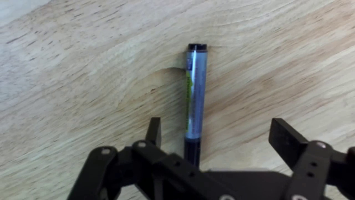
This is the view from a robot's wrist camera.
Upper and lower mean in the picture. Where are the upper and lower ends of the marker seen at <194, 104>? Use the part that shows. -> <197, 43> and <192, 166>
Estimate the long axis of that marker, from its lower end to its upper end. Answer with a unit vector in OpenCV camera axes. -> x=0.02, y=-0.96, z=-0.27
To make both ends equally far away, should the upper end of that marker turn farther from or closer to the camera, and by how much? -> Turn it 19° farther from the camera
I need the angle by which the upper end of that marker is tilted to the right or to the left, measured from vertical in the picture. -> 3° to the right
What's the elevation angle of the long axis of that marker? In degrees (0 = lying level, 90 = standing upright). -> 2°
